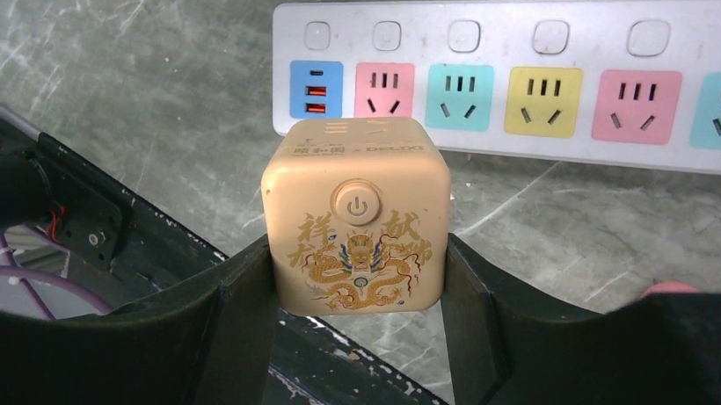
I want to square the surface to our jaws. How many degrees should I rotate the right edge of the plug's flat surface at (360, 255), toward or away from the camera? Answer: turn it toward the camera by 4 degrees
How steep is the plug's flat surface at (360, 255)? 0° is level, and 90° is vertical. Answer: 23 degrees
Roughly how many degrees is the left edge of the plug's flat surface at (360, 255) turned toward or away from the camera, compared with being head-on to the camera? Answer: toward by 1 degree
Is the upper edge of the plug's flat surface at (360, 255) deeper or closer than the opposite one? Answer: closer
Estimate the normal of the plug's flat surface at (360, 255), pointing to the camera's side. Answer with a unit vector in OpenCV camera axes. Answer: x=0.02, y=0.39, z=-0.92
